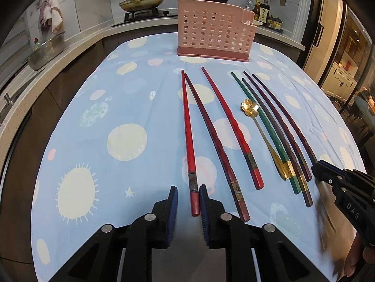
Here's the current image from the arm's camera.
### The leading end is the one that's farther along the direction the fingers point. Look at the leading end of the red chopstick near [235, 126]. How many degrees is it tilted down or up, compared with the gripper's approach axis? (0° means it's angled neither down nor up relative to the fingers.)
up by 43 degrees

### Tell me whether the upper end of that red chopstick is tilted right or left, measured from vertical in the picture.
left

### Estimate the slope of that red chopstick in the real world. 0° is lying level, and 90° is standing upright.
0 degrees

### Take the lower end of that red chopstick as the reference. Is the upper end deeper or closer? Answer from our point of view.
deeper

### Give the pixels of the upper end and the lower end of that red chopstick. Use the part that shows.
[201, 66] and [260, 188]

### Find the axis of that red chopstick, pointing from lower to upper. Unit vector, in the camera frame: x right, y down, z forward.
(-0.18, -0.80, 0.57)

